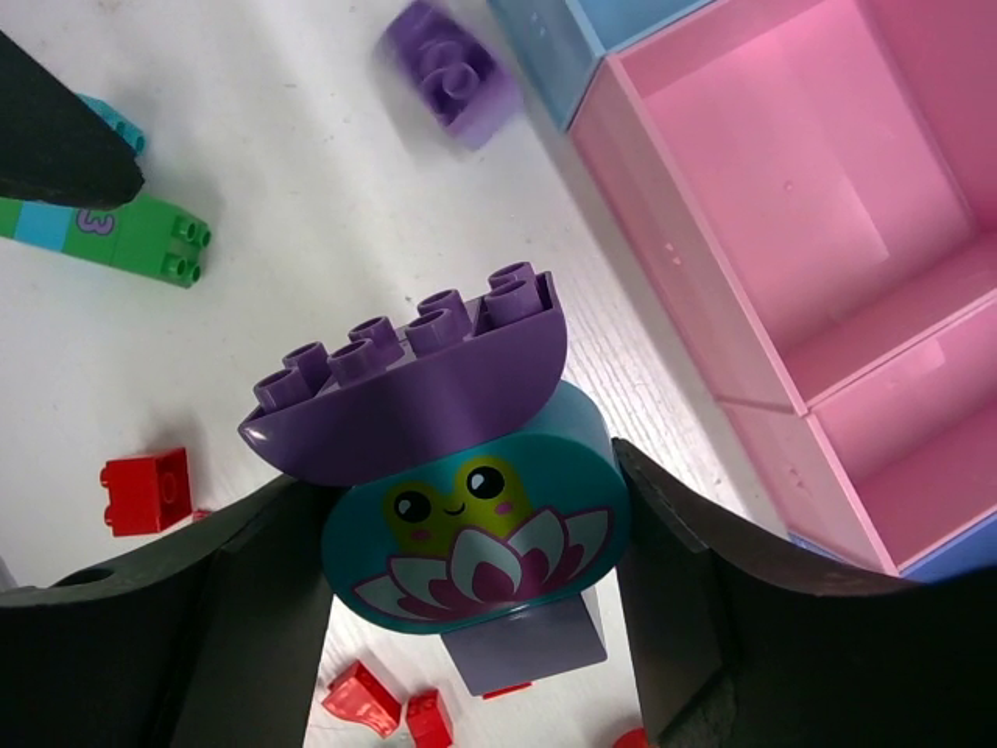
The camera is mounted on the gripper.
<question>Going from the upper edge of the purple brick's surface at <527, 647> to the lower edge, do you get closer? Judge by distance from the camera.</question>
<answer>No.</answer>
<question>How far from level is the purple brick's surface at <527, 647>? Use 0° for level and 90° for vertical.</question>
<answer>23 degrees.</answer>
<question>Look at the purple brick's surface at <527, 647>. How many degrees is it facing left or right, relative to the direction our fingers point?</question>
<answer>Left by 1 degree.</answer>
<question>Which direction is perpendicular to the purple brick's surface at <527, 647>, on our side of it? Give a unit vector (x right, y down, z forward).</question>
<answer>x=-0.03, y=0.39, z=-0.92</answer>
